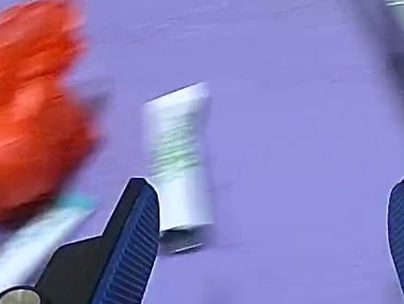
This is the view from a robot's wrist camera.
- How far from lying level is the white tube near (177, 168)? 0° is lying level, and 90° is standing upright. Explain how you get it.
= Ends: lower (186, 251); upper (170, 84)
Axis, upper to lower (right, down, forward): x=0.09, y=0.56, z=-0.82
Up: x=-0.19, y=-0.76, z=-0.63
Result: 4 degrees
